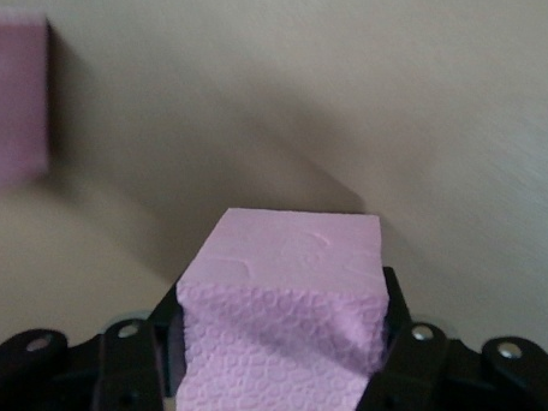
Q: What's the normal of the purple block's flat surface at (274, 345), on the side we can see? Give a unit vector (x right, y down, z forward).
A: (-0.13, 0.34, -0.93)
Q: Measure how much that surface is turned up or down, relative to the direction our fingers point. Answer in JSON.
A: {"direction": "down", "degrees": 5}
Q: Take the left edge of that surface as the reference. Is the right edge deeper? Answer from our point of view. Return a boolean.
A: False
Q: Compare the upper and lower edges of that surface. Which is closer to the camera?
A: The upper edge
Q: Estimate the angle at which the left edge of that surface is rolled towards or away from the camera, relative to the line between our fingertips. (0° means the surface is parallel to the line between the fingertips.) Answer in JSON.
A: {"direction": "away", "degrees": 2}
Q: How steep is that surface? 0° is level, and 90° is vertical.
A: 2°
